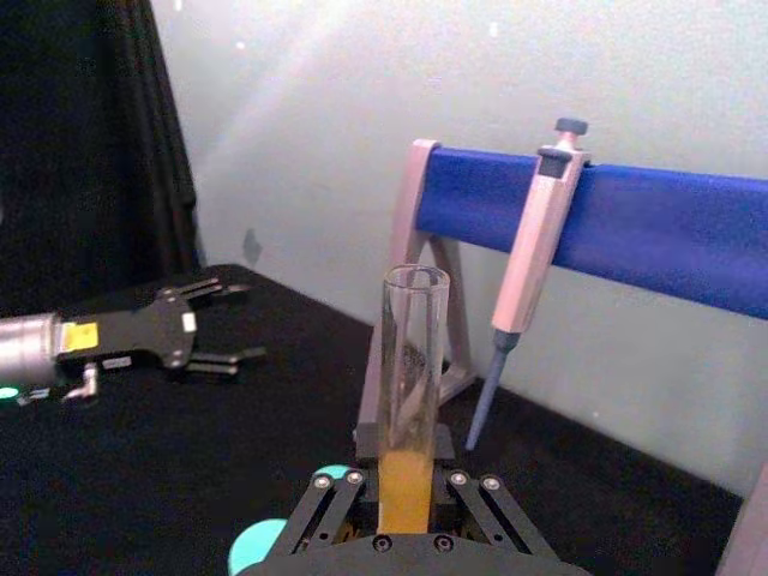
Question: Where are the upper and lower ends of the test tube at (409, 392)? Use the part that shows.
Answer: (416, 265) and (401, 534)

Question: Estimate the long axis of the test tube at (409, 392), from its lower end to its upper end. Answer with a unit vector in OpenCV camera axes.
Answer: x=0.03, y=-0.93, z=-0.36

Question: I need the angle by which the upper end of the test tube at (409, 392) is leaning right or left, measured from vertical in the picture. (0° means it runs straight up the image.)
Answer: Right by 3°

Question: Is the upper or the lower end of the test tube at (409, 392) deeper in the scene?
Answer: The lower end

